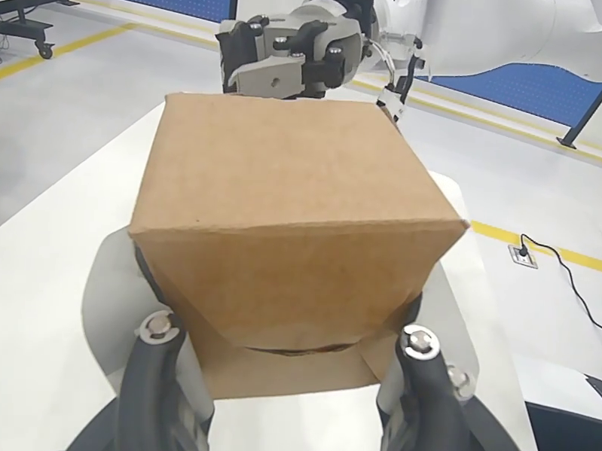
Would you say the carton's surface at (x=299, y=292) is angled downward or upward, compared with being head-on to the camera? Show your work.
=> Normal (right, down, forward): (0.13, 0.60, -0.79)
Result: down
